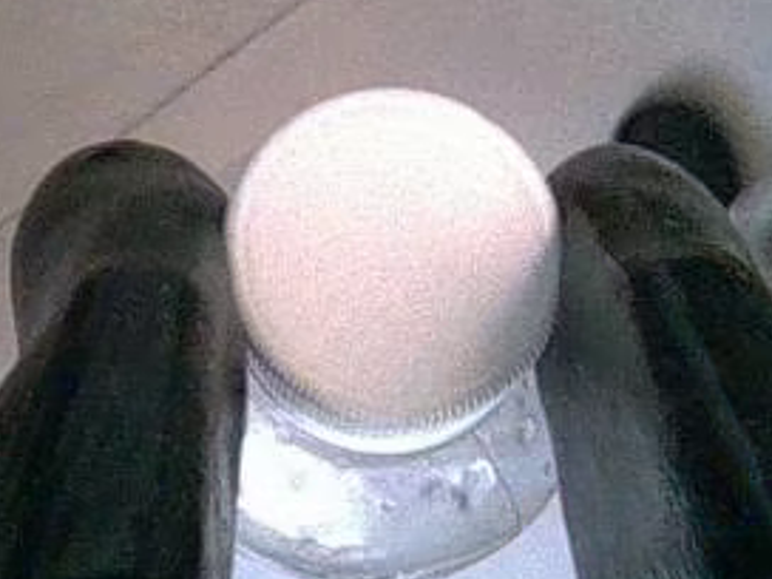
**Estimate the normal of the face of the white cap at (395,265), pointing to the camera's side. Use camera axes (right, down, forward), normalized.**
x=0.05, y=-0.13, z=-0.99

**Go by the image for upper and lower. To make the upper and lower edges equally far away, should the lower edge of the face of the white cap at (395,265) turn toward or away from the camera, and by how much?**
turn it away from the camera by 9°

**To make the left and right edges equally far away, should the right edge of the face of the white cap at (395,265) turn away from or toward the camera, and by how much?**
turn it toward the camera by 3°

